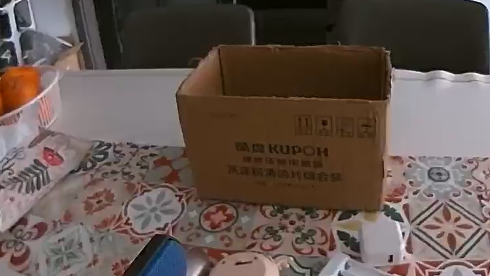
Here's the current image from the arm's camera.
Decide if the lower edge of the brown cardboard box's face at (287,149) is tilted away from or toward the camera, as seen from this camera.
away from the camera
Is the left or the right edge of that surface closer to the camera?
the right edge
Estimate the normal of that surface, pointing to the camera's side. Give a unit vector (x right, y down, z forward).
(-0.28, 0.56, -0.78)
